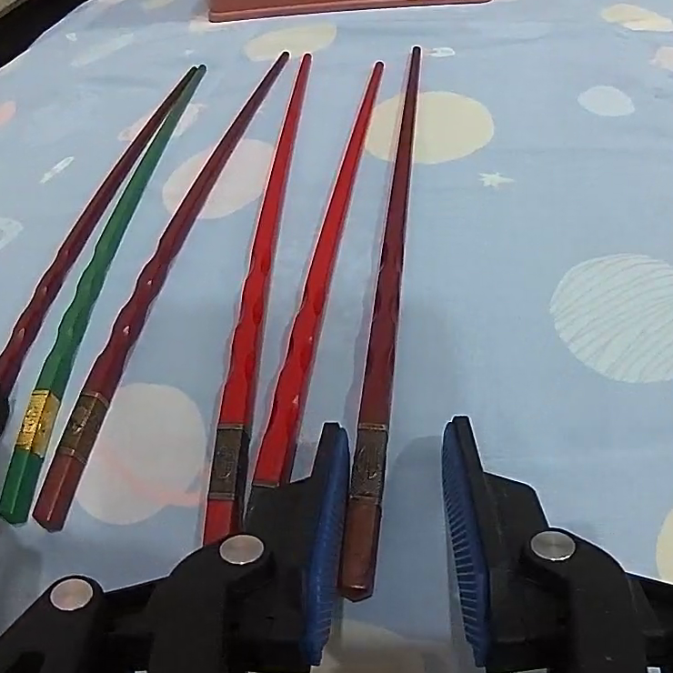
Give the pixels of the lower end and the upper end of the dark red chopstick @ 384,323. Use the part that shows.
354,600 and 417,46
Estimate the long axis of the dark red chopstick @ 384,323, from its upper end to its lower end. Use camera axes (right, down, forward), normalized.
[-0.14, 0.80, -0.58]
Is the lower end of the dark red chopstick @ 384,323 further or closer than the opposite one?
closer
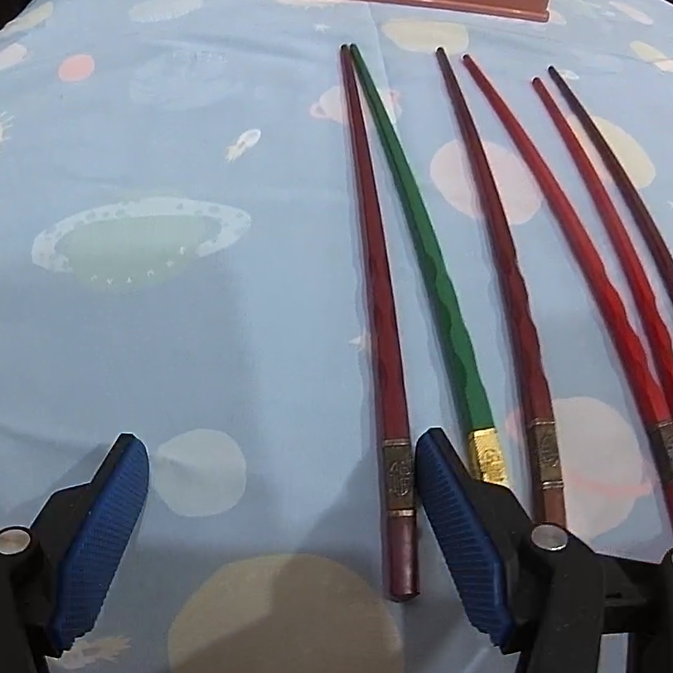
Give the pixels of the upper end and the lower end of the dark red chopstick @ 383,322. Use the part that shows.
342,46 and 402,600
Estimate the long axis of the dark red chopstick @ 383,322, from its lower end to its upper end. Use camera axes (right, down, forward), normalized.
[-0.04, -0.87, 0.50]
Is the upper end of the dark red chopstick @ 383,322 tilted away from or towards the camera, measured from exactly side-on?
away from the camera
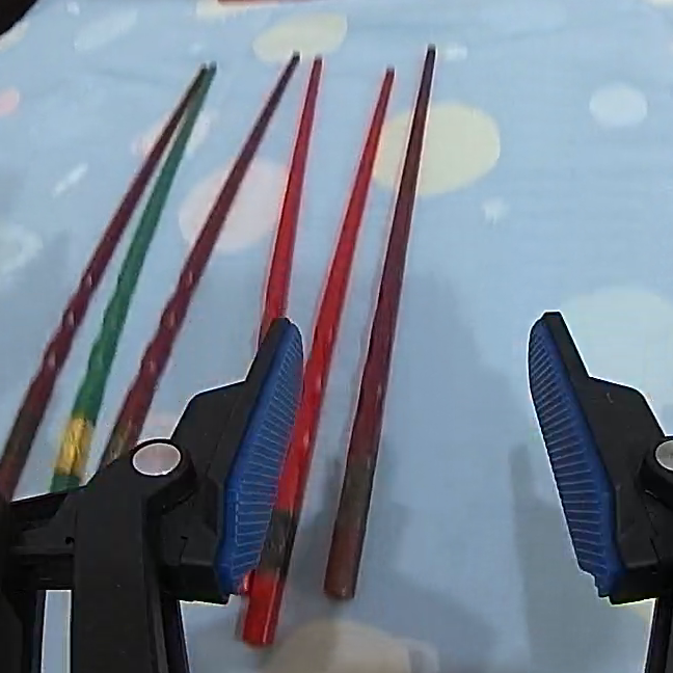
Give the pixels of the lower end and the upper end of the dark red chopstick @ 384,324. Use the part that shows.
338,600 and 431,46
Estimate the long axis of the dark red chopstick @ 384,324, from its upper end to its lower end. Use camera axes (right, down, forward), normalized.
[-0.19, 0.84, -0.51]
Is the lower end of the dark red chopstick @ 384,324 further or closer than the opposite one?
closer
